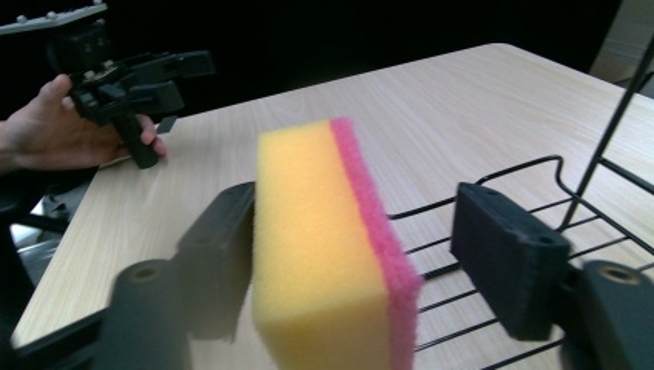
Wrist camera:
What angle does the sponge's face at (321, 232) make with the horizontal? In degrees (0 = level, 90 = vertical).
1°
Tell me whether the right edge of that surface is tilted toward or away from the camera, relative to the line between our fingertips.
toward
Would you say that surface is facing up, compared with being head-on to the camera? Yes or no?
yes
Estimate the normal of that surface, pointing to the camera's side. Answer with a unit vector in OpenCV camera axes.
(-0.14, -0.77, -0.62)
